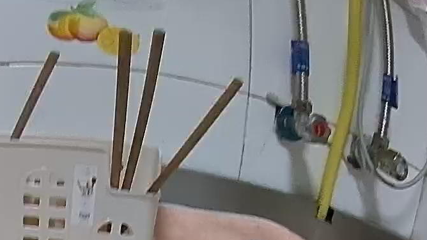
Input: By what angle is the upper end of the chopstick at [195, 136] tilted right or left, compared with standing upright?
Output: 29° right
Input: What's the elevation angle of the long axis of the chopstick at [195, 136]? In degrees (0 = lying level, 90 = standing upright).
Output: 56°
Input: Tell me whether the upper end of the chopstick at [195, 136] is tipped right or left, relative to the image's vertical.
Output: right
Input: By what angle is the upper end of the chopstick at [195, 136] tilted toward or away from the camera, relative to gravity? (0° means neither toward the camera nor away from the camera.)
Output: 21° toward
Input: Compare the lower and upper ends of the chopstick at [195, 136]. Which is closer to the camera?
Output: upper
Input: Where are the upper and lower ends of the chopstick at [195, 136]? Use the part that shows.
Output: [240, 79] and [149, 193]
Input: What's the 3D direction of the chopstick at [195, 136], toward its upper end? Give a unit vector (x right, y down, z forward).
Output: x=0.60, y=-0.74, z=-0.28
